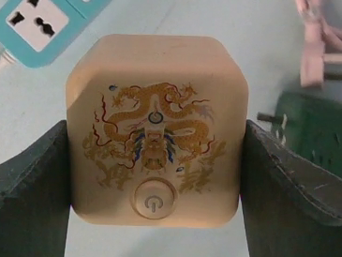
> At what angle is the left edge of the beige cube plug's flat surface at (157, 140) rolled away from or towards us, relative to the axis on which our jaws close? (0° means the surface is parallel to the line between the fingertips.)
0°
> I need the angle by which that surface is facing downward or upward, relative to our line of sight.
23° down
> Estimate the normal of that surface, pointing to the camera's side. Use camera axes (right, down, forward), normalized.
(0.02, 0.37, -0.93)
